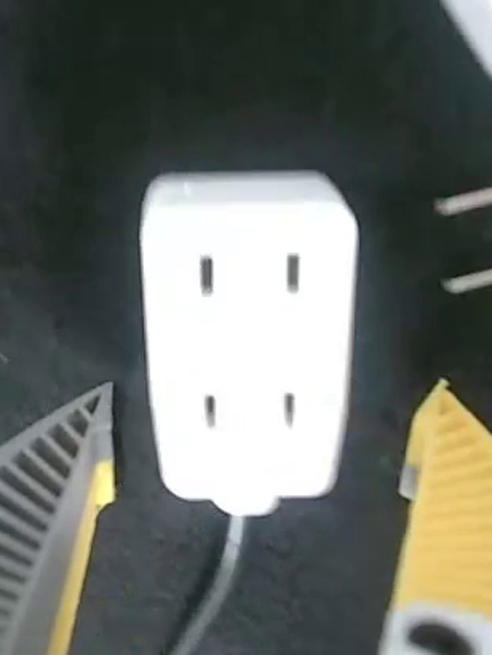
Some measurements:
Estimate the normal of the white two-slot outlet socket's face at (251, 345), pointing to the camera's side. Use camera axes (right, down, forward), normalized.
x=0.07, y=0.40, z=-0.91
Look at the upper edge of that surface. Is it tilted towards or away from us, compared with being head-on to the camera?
towards us
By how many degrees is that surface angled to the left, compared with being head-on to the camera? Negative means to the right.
-5
